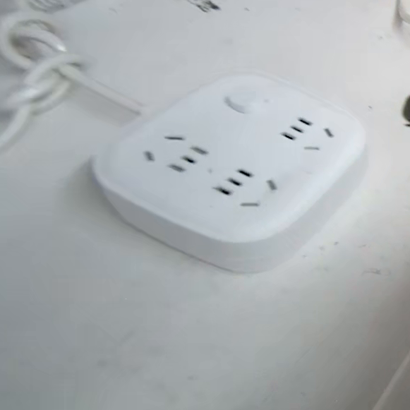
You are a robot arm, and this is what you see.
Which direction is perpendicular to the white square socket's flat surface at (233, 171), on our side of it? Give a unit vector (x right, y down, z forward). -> x=-0.21, y=-0.58, z=-0.79
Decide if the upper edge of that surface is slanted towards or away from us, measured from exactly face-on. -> Away
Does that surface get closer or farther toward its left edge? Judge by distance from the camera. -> Farther
